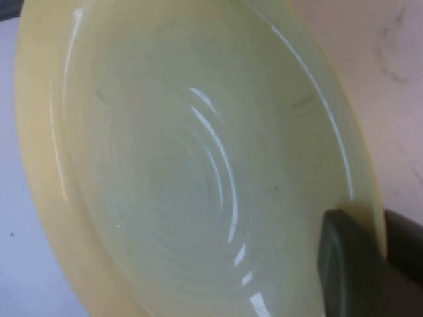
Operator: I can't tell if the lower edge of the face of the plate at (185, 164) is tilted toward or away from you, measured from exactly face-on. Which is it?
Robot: Away from me
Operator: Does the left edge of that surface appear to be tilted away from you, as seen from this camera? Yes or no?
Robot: Yes
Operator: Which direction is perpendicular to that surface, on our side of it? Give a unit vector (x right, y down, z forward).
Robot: x=-0.50, y=0.16, z=-0.85
